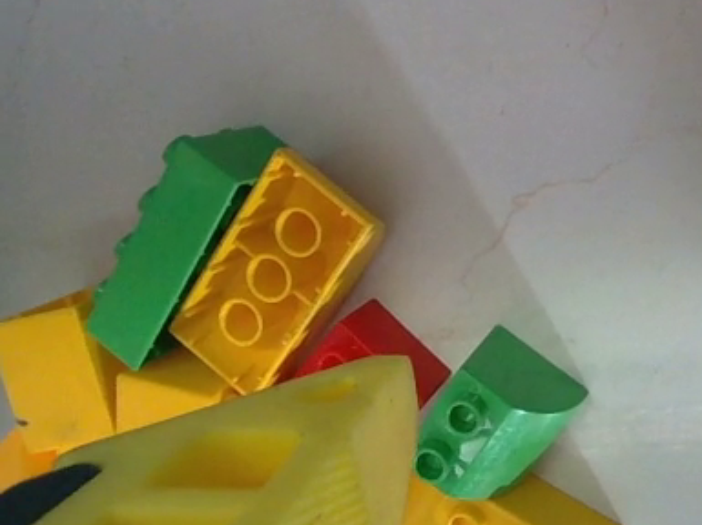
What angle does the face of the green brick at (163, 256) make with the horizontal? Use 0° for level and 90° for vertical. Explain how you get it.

Normal (right, down, forward): x=-0.48, y=0.29, z=-0.83
Up: x=-0.49, y=0.28, z=-0.83
Result: 1 degree

